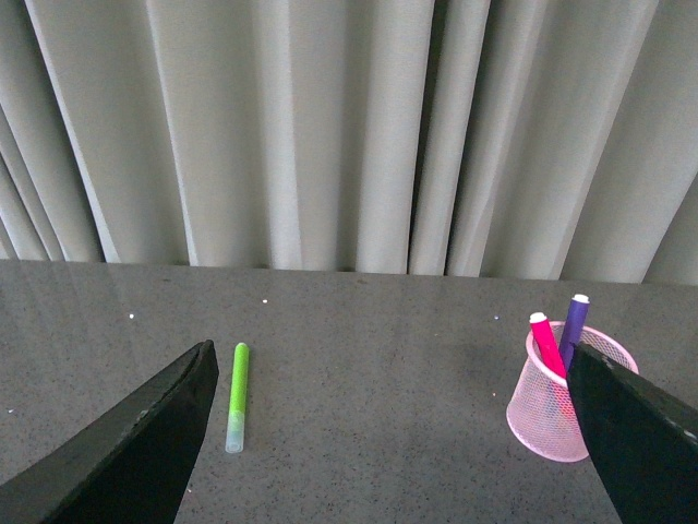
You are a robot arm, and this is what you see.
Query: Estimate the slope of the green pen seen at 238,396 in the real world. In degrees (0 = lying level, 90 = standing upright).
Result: 2 degrees.
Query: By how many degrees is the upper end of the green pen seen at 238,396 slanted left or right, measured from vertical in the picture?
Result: 5 degrees right.
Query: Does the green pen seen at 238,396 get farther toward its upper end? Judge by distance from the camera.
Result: Yep.
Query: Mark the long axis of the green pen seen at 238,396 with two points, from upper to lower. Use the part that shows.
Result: 242,343 and 233,452
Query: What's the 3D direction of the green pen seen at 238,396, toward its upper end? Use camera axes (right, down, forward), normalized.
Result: (-0.14, -0.53, 0.84)
